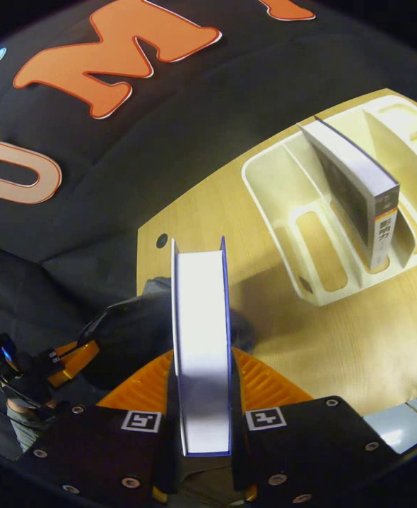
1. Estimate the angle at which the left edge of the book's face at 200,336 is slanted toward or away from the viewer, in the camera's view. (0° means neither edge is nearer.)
Away by 2°
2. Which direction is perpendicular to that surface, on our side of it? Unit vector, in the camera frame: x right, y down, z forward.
x=-0.01, y=-0.35, z=-0.94
